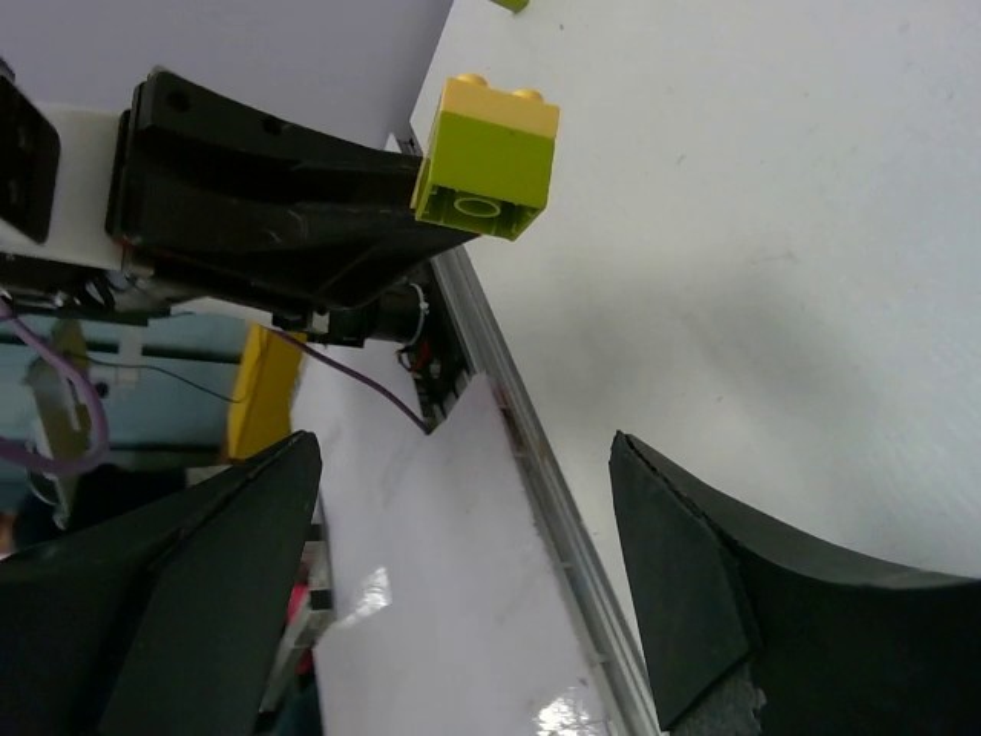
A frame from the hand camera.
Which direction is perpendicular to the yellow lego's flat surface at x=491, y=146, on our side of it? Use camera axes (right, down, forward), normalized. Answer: [0.19, 0.02, -0.98]
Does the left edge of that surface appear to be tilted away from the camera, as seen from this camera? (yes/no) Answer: No
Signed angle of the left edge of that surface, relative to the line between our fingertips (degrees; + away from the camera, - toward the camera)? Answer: -11
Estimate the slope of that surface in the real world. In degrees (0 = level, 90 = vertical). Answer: 71°
